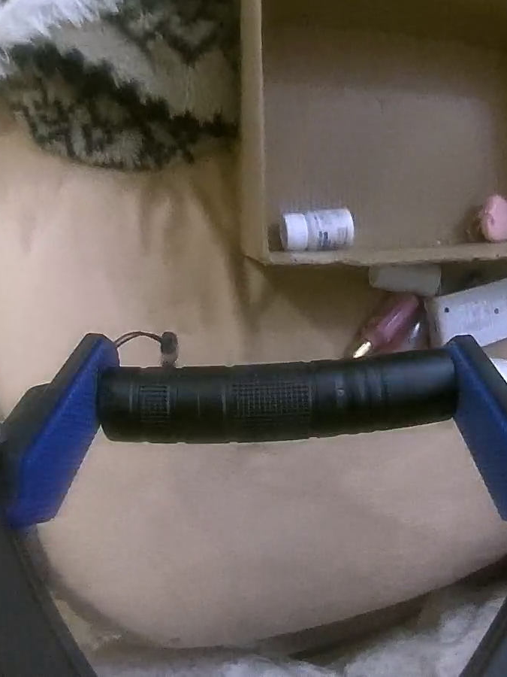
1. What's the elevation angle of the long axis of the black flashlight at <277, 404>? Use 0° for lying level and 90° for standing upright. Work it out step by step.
Ends: right <458, 381>; left <95, 407>
Axis, left to right (right, down, forward): (0.99, -0.07, -0.07)
Up: (0.08, -0.15, -0.99)
Result: 9°
